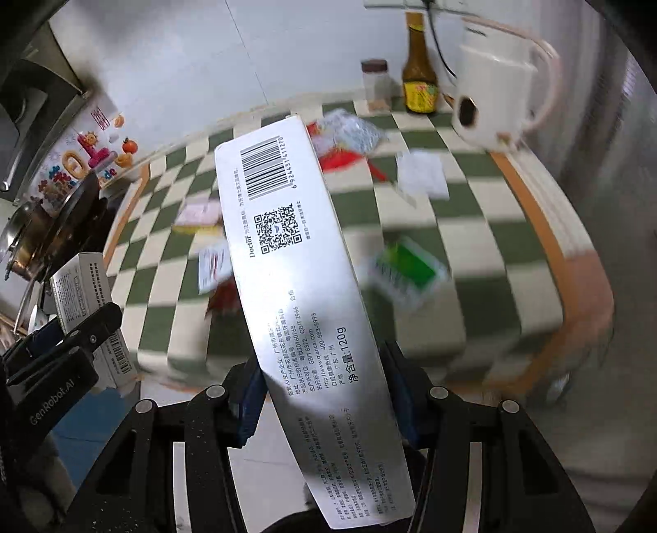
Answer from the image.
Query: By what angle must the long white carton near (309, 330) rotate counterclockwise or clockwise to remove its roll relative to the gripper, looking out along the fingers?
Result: turn it CW by 18 degrees
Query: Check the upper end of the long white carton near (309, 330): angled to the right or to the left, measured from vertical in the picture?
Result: left
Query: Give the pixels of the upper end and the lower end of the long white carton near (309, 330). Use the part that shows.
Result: (254, 125) and (378, 527)
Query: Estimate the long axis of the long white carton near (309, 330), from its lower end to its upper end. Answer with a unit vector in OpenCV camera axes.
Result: [-0.29, -0.94, 0.17]
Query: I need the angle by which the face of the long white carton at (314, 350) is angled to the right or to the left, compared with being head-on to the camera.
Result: left by 8 degrees
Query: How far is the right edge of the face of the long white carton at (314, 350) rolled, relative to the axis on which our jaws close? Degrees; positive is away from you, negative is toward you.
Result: -5
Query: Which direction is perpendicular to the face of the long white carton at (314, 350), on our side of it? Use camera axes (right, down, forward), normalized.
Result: [-0.08, -0.16, -0.98]
